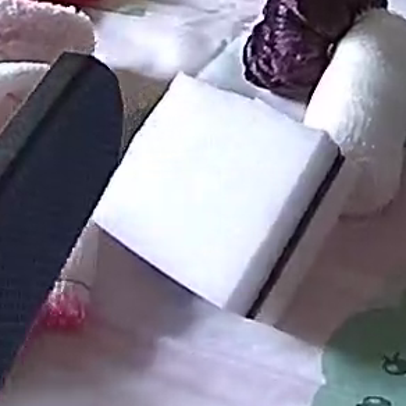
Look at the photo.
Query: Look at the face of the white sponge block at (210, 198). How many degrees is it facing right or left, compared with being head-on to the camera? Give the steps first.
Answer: Normal (right, down, forward): x=-0.57, y=-0.28, z=-0.77
Result: Left by 36 degrees.
